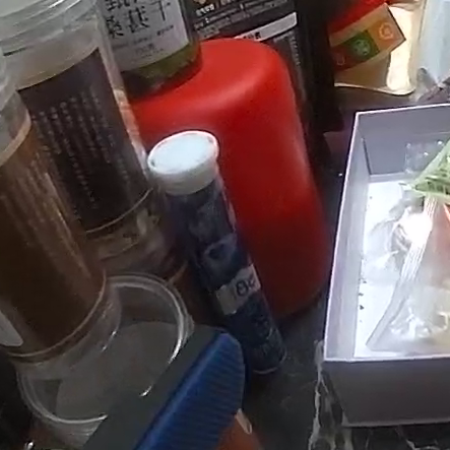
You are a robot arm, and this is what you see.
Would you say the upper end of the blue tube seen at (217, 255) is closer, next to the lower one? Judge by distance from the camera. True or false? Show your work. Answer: Ends: upper (166, 137); lower (275, 370)
Axis, lower to upper (right, down, forward): x=-0.32, y=-0.75, z=-0.58
Result: true
